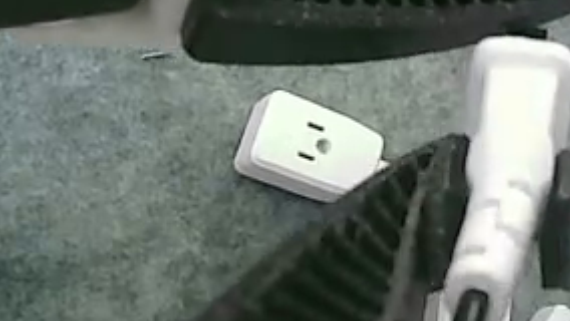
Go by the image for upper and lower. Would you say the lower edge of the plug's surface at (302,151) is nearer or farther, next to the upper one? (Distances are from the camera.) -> nearer
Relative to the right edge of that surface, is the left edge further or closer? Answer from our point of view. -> closer
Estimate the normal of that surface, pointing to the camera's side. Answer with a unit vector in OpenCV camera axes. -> x=0.38, y=-0.25, z=-0.89
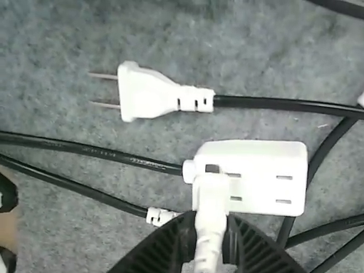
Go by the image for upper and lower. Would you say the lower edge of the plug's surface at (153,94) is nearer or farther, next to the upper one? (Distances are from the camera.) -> farther
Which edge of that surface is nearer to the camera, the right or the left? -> right
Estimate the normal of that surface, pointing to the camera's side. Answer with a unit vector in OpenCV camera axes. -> x=-0.17, y=0.38, z=-0.91
